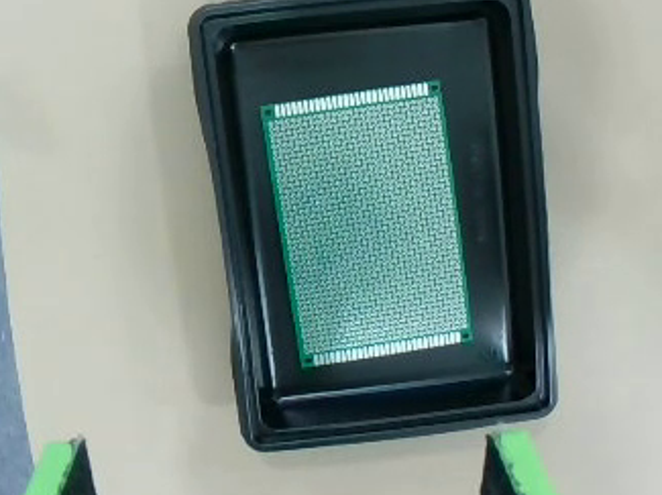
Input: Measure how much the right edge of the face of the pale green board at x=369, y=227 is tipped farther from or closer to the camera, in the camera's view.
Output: 4° farther from the camera
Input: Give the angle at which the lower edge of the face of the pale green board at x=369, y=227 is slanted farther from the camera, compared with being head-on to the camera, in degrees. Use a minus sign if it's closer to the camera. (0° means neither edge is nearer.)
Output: 9
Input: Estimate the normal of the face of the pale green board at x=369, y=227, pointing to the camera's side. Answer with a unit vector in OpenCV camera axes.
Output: x=0.02, y=0.18, z=-0.98
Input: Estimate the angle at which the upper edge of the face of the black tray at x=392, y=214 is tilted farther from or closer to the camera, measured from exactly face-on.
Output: 8° closer to the camera
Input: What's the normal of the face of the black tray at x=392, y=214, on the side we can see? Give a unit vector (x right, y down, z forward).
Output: x=0.03, y=0.18, z=-0.98
